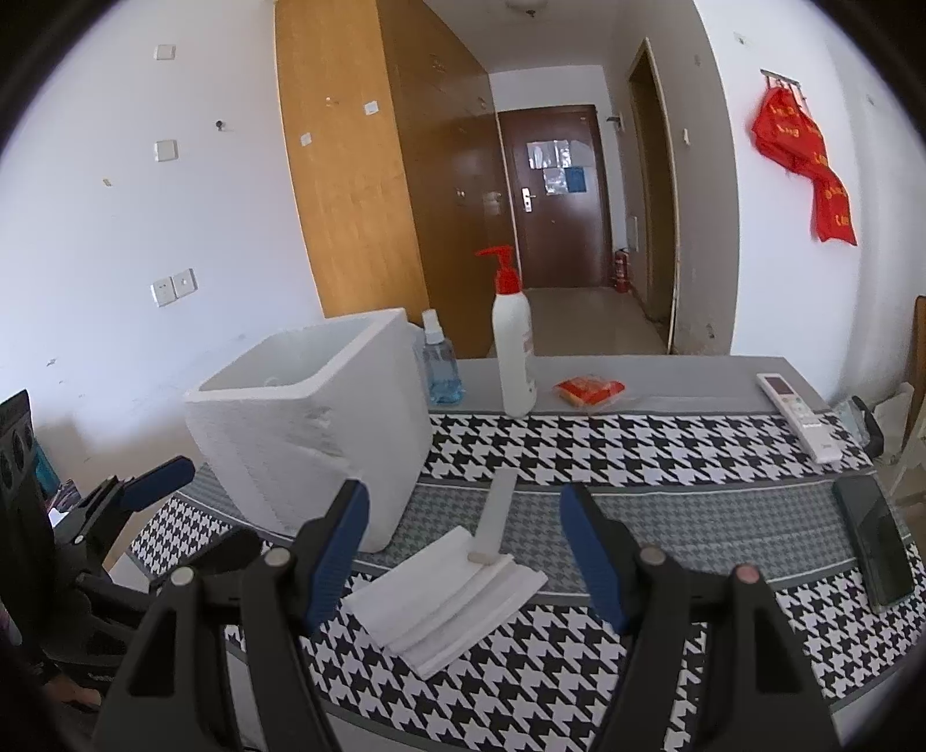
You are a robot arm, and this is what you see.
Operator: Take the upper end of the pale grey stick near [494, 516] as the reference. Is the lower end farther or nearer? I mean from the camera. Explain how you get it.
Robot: Ends: lower [480, 564]; upper [508, 467]
Axis, upper to lower (right, down, forward): (-0.27, 0.42, -0.87)
Result: nearer
